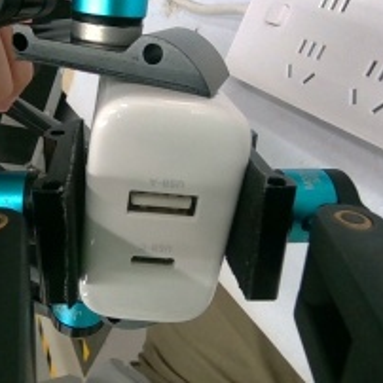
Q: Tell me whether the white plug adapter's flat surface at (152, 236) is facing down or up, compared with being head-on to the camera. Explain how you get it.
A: Normal (right, down, forward): (0.18, 0.41, -0.89)
Result: down
